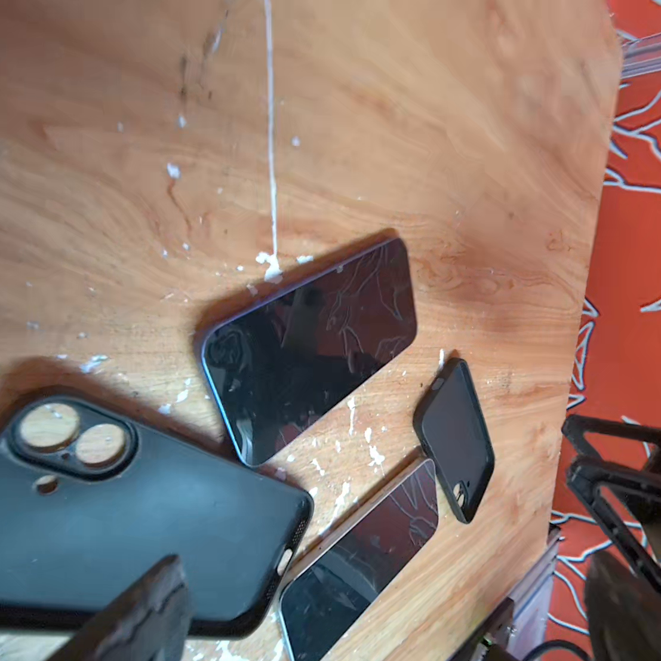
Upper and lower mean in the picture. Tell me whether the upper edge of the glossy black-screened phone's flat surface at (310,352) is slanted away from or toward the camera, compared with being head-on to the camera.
Toward.

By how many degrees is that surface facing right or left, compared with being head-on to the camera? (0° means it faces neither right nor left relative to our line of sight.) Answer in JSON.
{"direction": "right", "degrees": 41}

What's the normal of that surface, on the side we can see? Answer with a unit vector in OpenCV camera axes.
x=0.68, y=0.13, z=-0.72

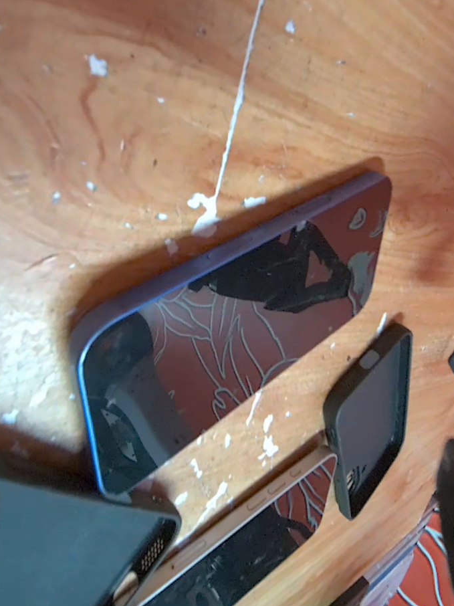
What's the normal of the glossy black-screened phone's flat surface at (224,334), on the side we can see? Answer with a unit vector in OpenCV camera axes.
x=0.66, y=0.50, z=-0.57

